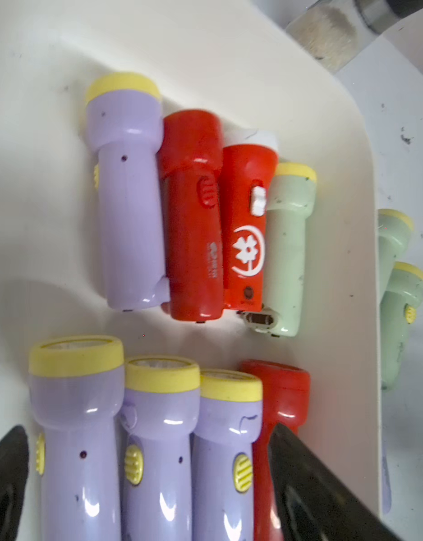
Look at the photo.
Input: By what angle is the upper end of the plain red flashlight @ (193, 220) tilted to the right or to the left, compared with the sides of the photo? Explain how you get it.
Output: Ends: upper (188, 109); lower (198, 322)
Result: to the left by 3 deg
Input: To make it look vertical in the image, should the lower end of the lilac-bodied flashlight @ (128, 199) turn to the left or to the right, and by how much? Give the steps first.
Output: Ends: lower (133, 310); upper (123, 72)
Result: turn it to the left by 2 deg
